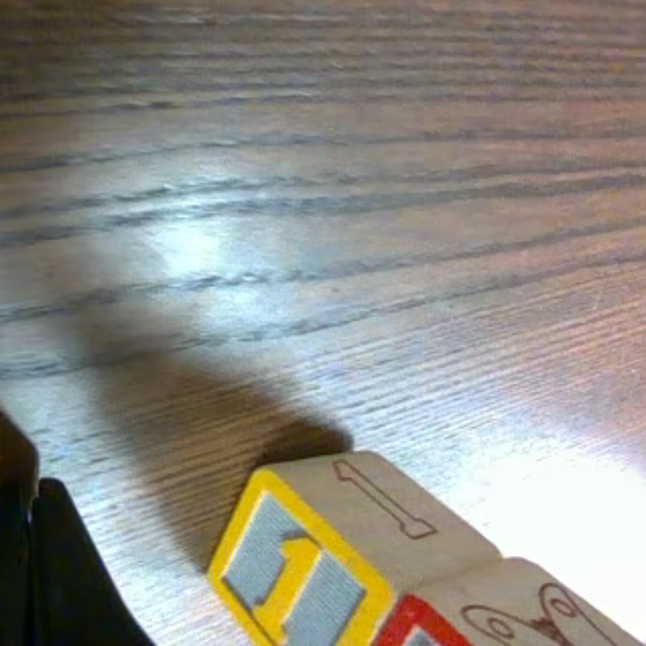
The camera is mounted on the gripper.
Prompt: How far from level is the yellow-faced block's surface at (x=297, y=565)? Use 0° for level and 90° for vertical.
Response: 88°

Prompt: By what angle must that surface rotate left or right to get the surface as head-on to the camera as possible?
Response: Turn it right by 43°

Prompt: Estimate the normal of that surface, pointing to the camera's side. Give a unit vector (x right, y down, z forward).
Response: x=-0.63, y=-0.05, z=-0.77

